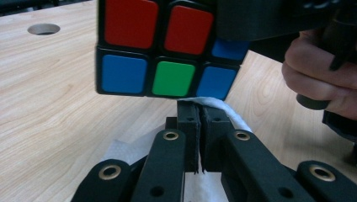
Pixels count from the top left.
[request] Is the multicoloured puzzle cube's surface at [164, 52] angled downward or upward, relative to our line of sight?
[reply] Down
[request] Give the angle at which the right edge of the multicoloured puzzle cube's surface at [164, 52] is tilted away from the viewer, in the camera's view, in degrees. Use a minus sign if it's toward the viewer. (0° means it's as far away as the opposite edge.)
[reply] 11
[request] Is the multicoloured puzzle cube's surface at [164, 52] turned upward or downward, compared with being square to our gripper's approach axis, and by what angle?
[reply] Down by 21 deg
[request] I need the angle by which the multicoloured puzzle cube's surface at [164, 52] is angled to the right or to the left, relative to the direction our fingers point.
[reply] Right by 15 deg
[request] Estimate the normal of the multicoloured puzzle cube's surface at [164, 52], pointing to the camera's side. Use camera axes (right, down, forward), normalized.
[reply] x=0.24, y=0.60, z=-0.76
